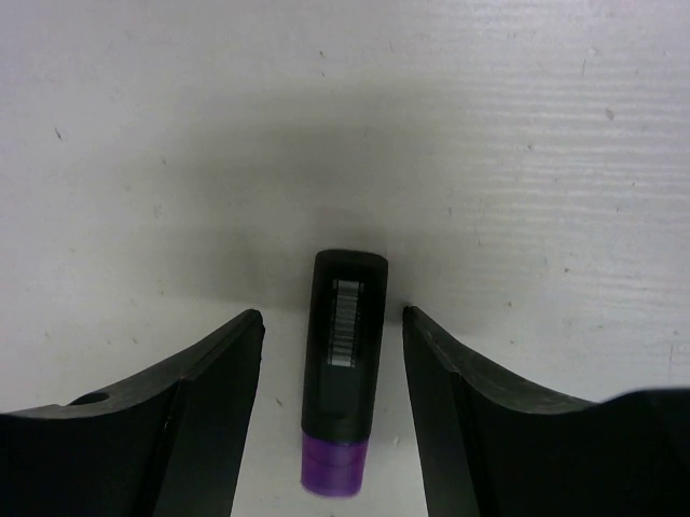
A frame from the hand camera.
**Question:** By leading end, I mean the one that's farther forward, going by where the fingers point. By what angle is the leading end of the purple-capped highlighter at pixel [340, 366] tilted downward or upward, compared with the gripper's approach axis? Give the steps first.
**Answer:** Ends: upper [350, 250]; lower [329, 496]
Axis, lower to upper (right, down, forward): x=0.08, y=-0.96, z=-0.27
Fingers: x=0.00, y=-0.76, z=0.65
Result: Up by 56°.

